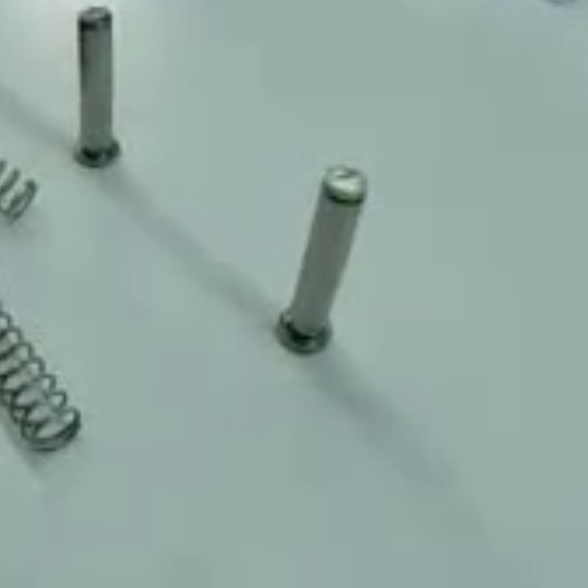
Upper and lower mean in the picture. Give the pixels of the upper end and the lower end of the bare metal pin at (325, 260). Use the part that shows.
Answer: (349, 167) and (298, 352)
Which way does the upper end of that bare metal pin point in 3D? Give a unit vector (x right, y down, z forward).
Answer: [0.18, -0.67, -0.72]
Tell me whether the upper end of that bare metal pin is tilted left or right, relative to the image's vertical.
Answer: right
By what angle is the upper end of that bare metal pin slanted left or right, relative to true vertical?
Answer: 1° left
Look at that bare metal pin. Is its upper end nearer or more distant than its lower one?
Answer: nearer
